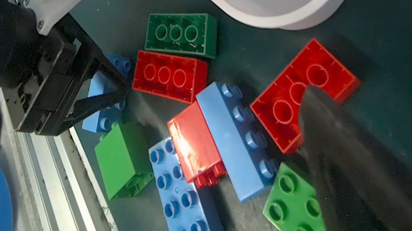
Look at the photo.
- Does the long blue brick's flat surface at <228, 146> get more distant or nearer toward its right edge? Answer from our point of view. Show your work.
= Normal (right, down, forward): (-0.52, 0.01, -0.86)
Result: Nearer.
